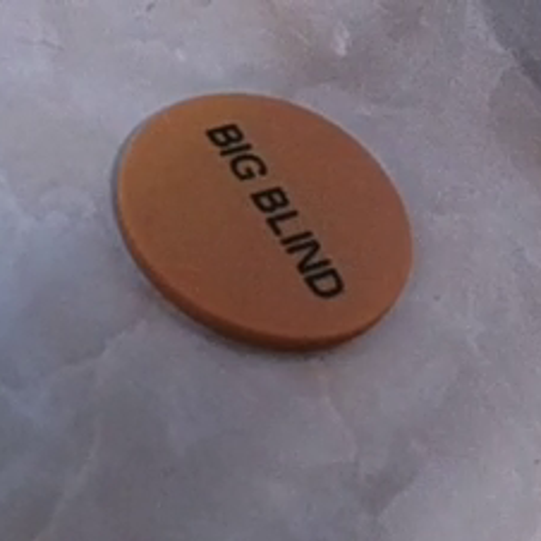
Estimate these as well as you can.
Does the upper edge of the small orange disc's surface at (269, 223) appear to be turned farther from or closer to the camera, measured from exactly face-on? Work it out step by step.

Normal (right, down, forward): (0.28, -0.52, -0.80)
Result: farther

